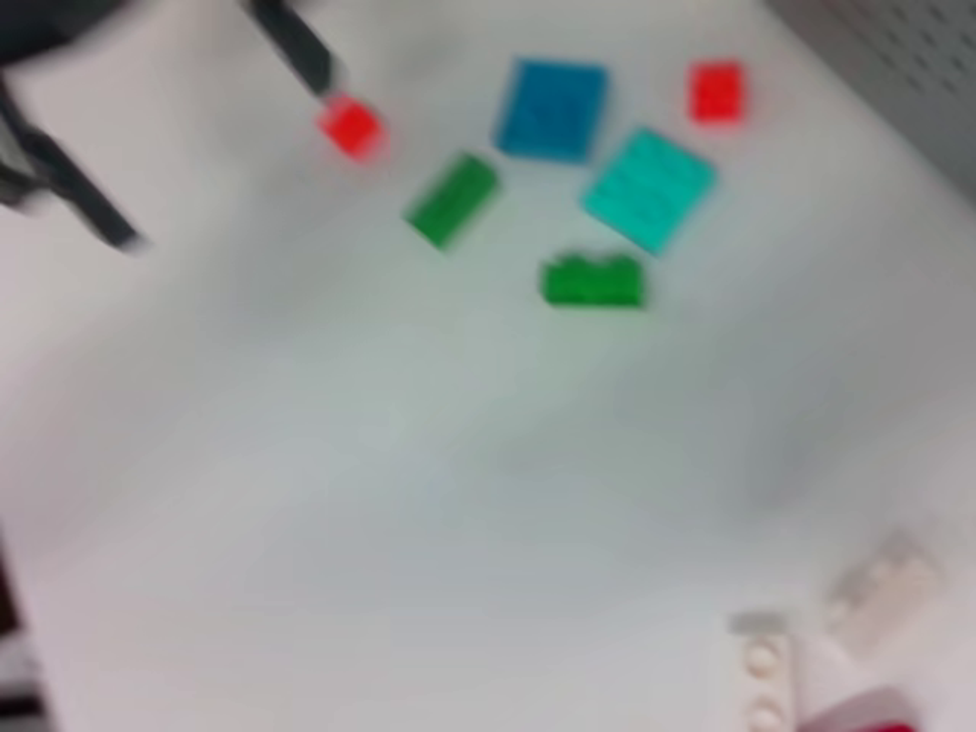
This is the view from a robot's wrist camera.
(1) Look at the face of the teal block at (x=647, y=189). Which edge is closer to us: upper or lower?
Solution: The lower edge
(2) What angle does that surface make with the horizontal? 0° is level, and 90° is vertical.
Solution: 1 deg
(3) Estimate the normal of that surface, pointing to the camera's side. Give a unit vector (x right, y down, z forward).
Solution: (-0.26, -0.26, -0.93)
